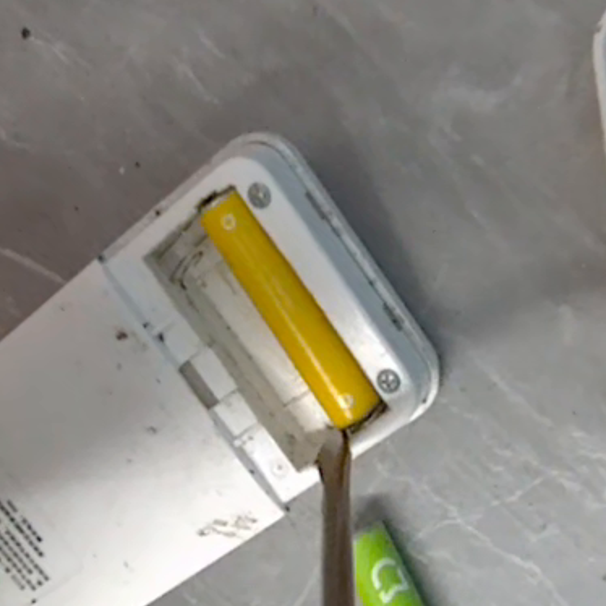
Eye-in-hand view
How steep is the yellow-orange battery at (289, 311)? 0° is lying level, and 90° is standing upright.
13 deg
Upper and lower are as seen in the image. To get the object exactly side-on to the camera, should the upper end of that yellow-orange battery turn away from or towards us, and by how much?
Turn it 2 deg away from us
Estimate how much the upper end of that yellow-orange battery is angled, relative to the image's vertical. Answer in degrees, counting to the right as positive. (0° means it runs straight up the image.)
-34
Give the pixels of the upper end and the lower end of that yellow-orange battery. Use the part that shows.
(213, 198) and (363, 420)
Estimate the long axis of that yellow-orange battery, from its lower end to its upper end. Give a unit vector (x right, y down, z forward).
(-0.58, -0.81, -0.04)
